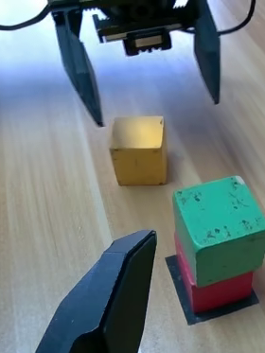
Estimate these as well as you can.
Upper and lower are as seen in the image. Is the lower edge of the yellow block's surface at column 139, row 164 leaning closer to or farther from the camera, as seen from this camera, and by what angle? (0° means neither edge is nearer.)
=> 41 deg farther
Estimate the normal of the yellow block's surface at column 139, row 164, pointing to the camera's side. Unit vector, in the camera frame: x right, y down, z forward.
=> [-0.03, 0.68, -0.74]
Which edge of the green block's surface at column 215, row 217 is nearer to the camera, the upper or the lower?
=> Lower
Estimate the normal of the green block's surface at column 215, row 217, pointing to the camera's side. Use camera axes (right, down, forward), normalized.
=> [-0.18, -0.69, -0.70]
